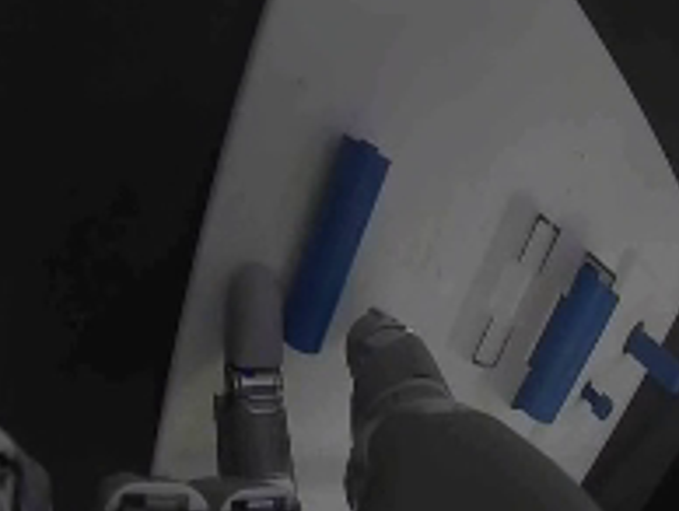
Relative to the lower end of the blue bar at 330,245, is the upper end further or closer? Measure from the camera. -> closer
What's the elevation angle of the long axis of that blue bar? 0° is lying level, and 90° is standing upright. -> 0 degrees
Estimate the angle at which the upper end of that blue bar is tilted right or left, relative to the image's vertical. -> 19 degrees right
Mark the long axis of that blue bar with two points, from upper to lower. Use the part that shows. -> 366,142 and 294,347
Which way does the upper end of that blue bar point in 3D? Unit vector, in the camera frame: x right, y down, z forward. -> [0.40, -0.90, -0.20]
